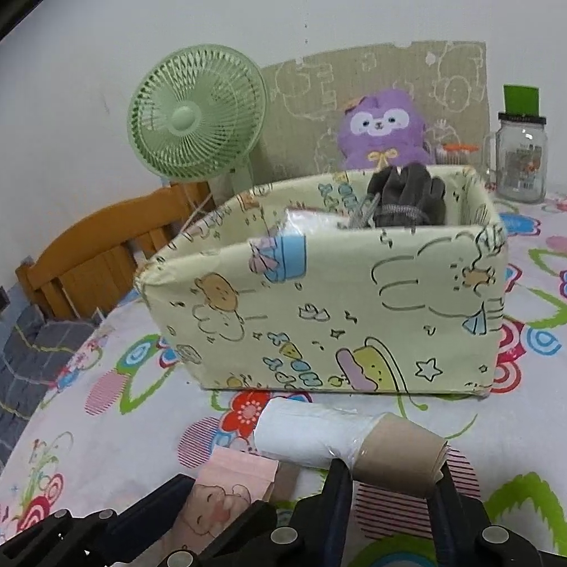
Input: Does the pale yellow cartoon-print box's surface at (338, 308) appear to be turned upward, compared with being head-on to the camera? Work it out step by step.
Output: Normal (right, down, forward): (-0.33, 0.52, -0.79)
Result: No.
